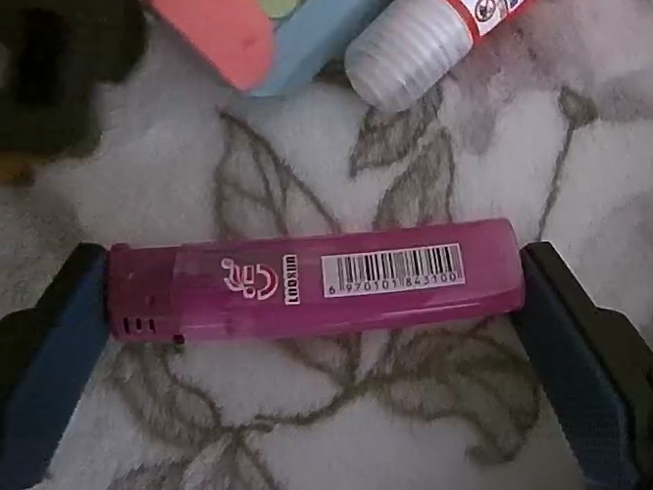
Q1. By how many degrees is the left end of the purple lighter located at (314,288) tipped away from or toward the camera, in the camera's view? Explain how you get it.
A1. Ends: left (106,300); right (520,260)
Axis, right to left (right, down, forward): [-0.99, 0.10, -0.03]
Result: 0 degrees

